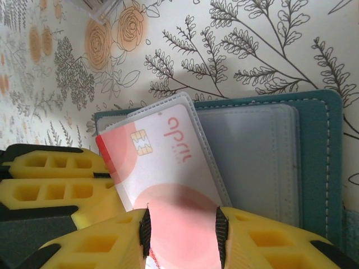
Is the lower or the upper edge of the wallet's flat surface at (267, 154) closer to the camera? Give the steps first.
Normal (right, down, forward): (-0.63, 0.14, -0.77)
Result: The upper edge.
